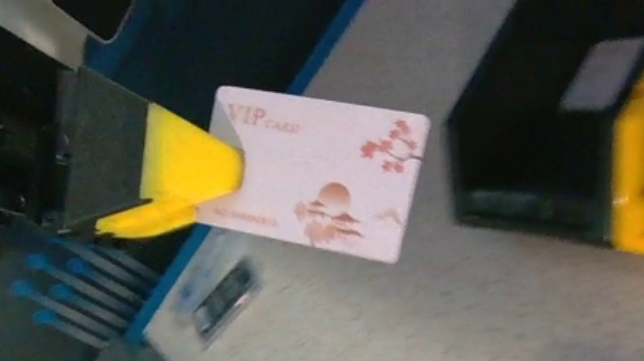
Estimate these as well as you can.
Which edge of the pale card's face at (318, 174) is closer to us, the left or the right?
Right.
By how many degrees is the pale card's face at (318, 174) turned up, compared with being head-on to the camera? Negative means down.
13
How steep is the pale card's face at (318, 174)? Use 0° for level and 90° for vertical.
41 deg.
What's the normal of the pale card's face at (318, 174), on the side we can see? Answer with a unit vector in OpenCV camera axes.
(-0.27, -0.20, -0.94)
